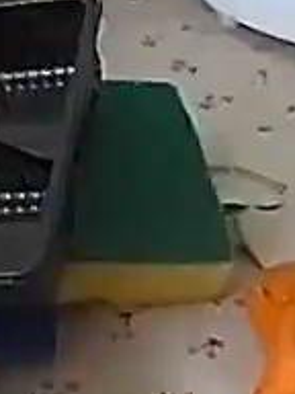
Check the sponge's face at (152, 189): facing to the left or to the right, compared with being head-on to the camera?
to the right

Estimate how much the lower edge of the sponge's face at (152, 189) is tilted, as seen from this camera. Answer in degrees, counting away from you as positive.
-44

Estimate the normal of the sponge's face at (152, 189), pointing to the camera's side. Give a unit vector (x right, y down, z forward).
(0.22, -0.68, -0.70)

